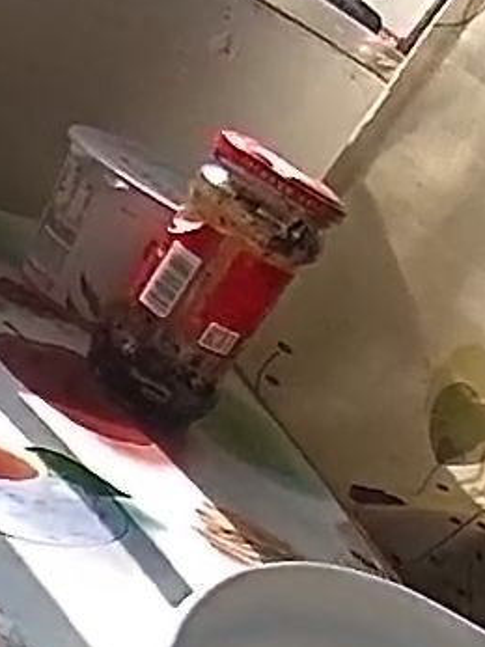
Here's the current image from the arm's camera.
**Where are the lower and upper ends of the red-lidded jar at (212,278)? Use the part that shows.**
(132,396) and (292,161)

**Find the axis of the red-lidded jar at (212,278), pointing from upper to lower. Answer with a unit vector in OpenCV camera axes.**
[-0.56, 0.80, 0.24]

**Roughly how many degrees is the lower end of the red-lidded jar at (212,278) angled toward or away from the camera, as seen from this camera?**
13 deg away

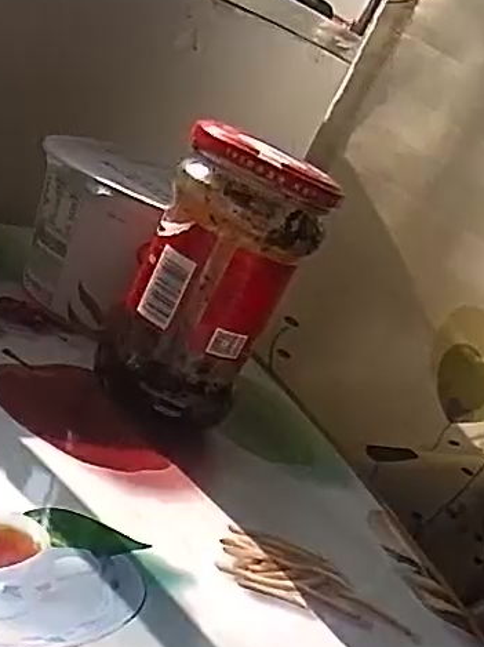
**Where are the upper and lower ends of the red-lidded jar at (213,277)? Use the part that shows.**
(279,147) and (146,410)

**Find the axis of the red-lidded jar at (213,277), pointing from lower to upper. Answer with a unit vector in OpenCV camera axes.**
[0.46, -0.84, -0.29]

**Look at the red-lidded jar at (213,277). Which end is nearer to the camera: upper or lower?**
upper

